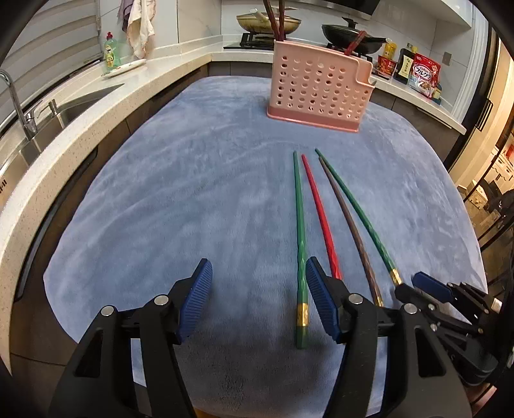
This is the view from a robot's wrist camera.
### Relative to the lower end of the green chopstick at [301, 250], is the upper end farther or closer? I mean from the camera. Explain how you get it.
Ends: upper [294, 151]; lower [301, 348]
Axis, lower to upper (right, down, forward): x=0.07, y=-0.80, z=0.59
Result: Farther

